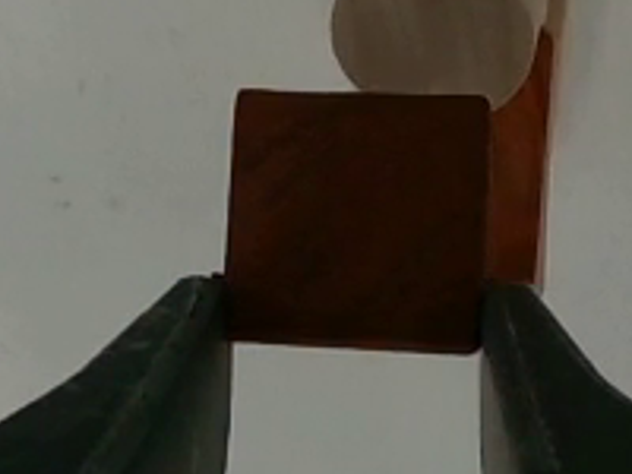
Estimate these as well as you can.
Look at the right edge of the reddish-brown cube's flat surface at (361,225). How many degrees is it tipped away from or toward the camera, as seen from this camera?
6 degrees toward
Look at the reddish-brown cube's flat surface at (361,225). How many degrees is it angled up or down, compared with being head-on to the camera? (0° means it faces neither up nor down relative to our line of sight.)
1 degree up
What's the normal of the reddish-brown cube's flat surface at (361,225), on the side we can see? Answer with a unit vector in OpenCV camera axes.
[-0.14, 0.00, -0.99]
